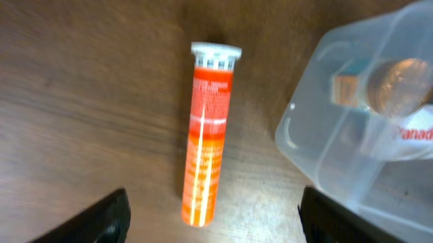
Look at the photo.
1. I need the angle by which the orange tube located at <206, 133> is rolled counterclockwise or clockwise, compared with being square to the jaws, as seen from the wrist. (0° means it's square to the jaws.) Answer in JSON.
{"direction": "clockwise", "degrees": 7}
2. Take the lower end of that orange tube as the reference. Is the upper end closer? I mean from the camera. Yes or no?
yes
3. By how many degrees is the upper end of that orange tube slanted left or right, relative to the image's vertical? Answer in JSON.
{"direction": "right", "degrees": 7}
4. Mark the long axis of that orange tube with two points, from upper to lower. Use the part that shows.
<218, 44> and <195, 226>
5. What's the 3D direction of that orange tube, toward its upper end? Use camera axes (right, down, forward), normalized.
(0.13, -0.95, -0.28)
